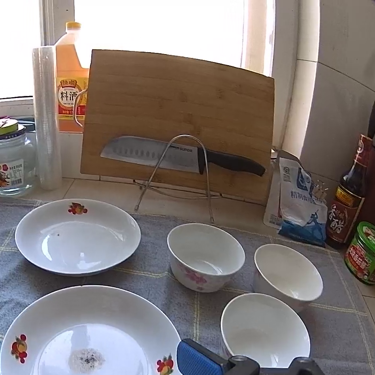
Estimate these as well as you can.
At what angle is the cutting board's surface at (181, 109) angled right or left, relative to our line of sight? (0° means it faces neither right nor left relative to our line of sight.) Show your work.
Normal (right, down, forward): [0.12, 0.04, -0.99]
Result: right by 6 degrees

